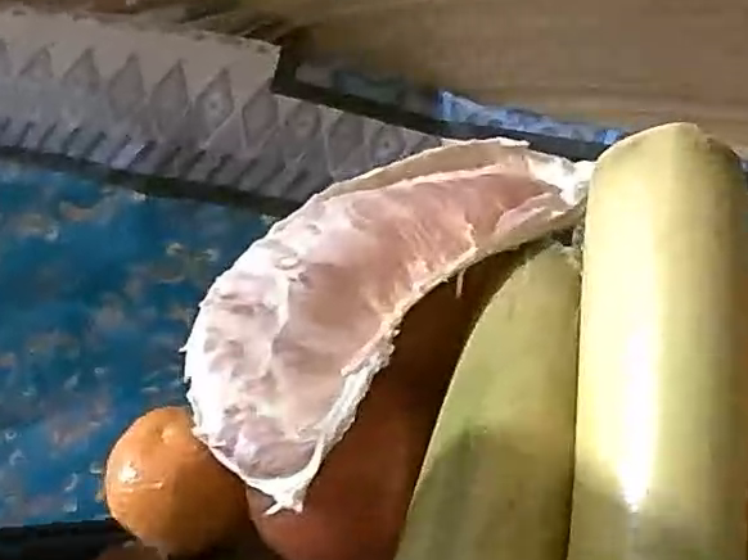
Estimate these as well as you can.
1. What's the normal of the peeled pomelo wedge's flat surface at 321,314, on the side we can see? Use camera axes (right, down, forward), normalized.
[-0.05, -0.51, -0.86]
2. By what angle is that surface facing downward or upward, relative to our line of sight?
Upward by 28 degrees
